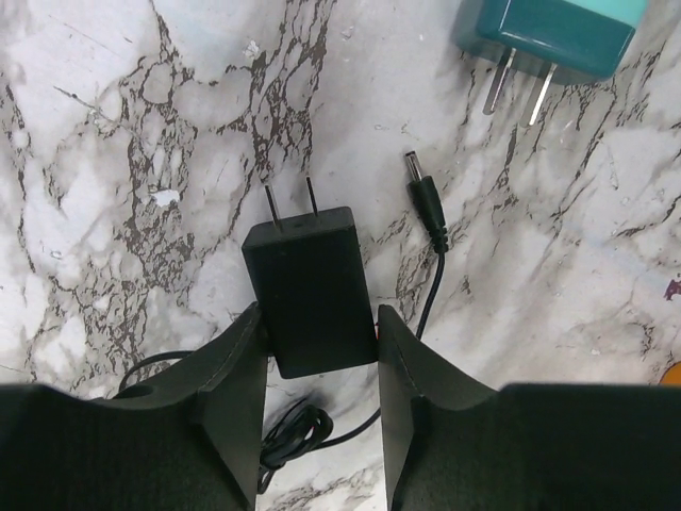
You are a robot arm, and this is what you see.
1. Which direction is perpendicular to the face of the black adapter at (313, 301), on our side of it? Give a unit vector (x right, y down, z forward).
[0.02, 0.35, -0.94]
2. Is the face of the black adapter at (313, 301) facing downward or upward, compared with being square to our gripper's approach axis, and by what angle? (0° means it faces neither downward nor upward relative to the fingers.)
29° up.
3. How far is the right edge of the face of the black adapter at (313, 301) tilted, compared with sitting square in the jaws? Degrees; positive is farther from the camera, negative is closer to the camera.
2
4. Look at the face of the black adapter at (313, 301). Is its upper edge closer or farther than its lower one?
Closer.
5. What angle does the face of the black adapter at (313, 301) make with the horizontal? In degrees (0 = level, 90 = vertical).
1°.
